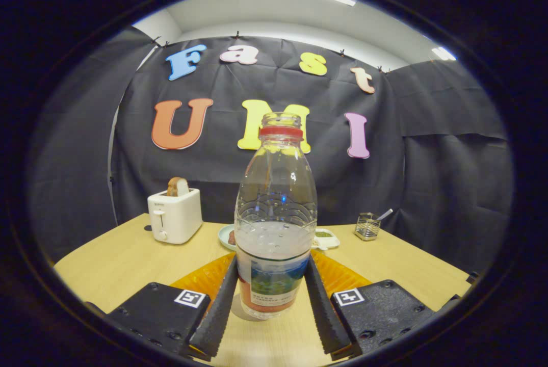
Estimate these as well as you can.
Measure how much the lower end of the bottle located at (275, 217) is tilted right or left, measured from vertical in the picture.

4° left

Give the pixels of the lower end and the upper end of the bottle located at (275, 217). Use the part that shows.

(266, 319) and (281, 112)

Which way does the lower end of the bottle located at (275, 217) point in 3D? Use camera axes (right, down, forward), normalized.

(-0.05, 1.00, -0.03)

